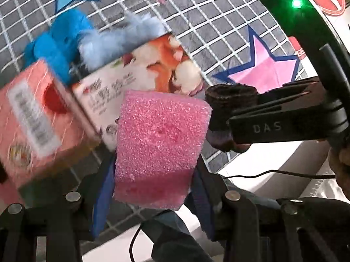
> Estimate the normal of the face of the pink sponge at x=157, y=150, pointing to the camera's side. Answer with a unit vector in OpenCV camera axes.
[0.02, 0.36, -0.93]
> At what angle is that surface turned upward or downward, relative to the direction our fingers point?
Up by 1 degree
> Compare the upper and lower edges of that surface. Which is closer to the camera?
Upper
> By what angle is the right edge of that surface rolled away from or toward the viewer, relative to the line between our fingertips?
Toward by 6 degrees
